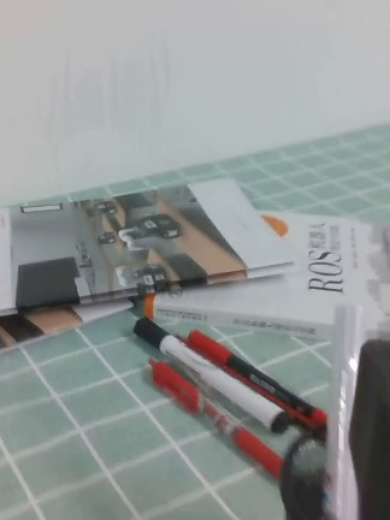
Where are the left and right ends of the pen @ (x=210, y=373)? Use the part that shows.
(x=136, y=322) and (x=287, y=426)
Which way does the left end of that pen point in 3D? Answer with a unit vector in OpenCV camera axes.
(-0.68, -0.37, 0.64)
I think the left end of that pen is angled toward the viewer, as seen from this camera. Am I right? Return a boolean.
false
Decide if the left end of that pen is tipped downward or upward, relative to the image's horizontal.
upward
